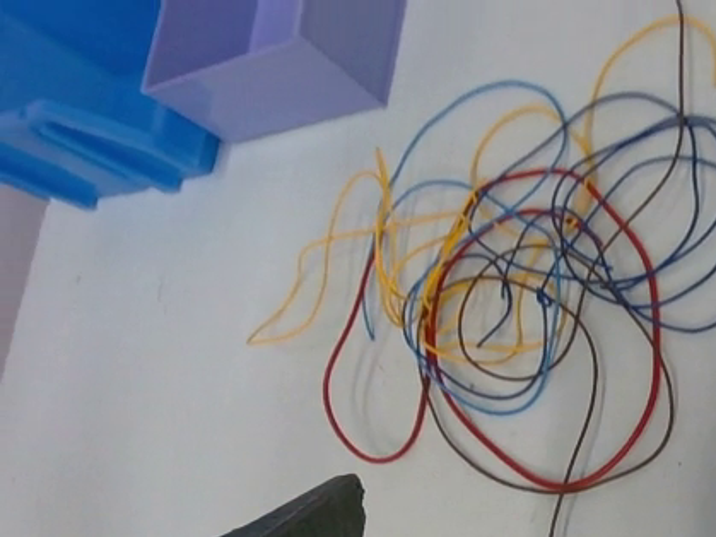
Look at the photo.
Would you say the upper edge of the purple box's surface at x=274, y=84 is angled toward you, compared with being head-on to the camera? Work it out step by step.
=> Normal (right, down, forward): [-0.18, 0.94, -0.28]
Result: Yes.
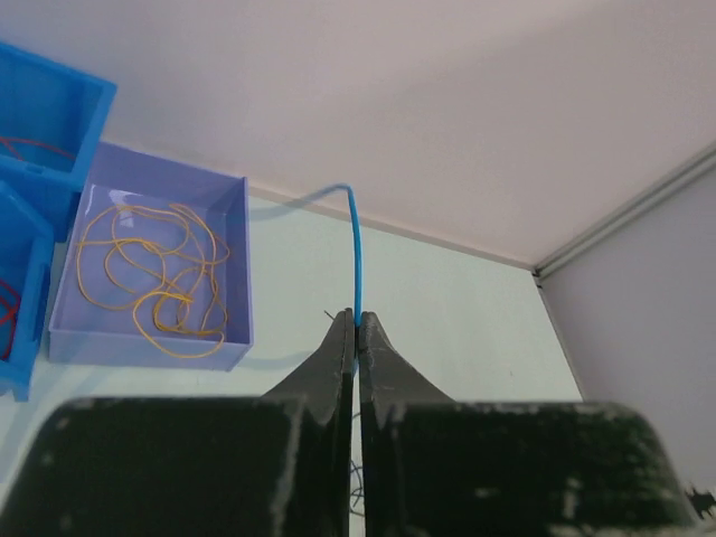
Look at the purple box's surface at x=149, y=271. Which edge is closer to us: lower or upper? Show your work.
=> Normal (right, down, forward): [0.50, -0.53, -0.69]
Result: Lower.
